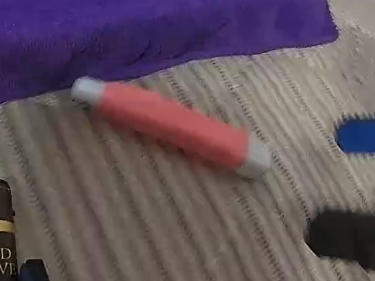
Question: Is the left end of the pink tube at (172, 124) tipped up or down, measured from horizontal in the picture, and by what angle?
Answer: 22° up

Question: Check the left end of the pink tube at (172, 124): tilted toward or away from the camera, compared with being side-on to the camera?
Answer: toward

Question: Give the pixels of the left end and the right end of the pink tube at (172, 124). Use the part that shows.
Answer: (71, 86) and (270, 167)

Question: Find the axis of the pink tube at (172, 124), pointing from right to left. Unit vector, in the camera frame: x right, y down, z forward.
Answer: [-0.91, -0.35, -0.21]

